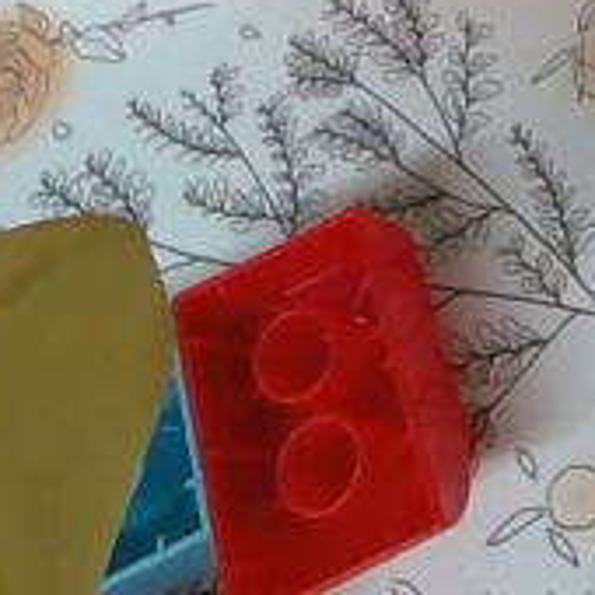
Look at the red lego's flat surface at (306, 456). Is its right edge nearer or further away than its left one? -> Nearer.
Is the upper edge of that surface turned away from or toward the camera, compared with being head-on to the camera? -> Away.
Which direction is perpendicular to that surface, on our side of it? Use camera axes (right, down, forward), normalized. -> [-0.44, -0.27, -0.86]
